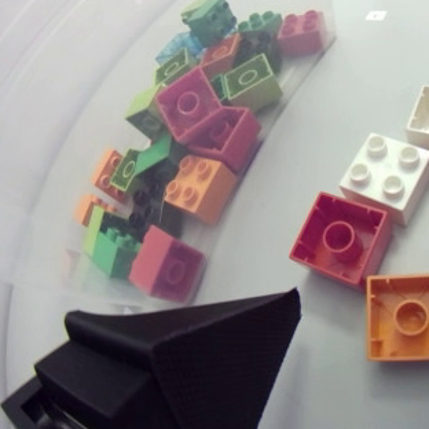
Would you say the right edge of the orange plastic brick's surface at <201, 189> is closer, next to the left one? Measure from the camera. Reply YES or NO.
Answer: NO
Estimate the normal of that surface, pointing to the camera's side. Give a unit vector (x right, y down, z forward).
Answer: [0.72, 0.27, -0.64]
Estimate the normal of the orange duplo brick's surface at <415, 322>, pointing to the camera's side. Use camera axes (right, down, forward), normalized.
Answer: [-0.58, -0.44, -0.68]
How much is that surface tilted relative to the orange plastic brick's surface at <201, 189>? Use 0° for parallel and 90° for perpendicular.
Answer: 84 degrees
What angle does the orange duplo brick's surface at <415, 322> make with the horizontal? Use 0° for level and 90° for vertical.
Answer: 3 degrees
